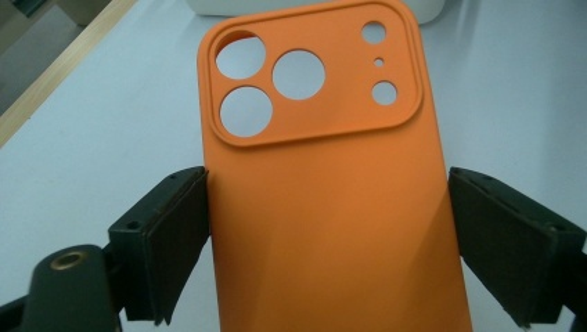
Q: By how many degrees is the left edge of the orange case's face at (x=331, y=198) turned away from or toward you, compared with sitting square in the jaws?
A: Away from me by 4 degrees.
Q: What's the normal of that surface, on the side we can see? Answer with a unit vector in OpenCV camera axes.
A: (-0.07, -0.07, -1.00)
